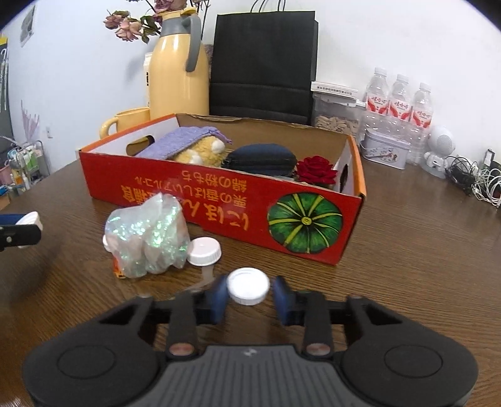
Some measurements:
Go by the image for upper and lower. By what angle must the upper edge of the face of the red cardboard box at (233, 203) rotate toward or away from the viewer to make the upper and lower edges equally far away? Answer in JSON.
{"turn": "away", "degrees": 33}
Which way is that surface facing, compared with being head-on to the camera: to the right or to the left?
Left.
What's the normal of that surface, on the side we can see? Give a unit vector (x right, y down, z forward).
[-0.34, 0.51, -0.79]
